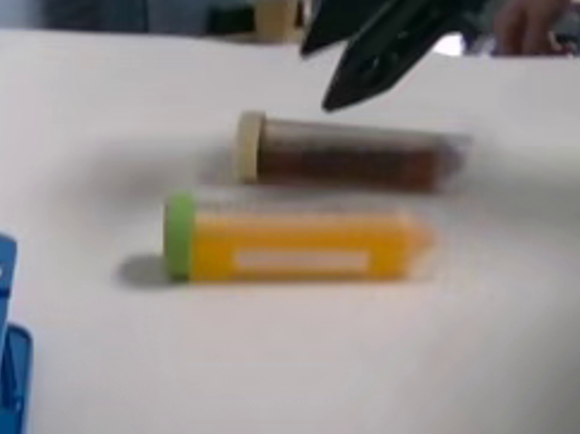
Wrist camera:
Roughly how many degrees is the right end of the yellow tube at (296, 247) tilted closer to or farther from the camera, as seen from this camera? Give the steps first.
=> Ends: right (434, 251); left (163, 243)
Axis, left to right (right, down, forward): (1.00, 0.04, 0.07)
Result: 5° farther from the camera
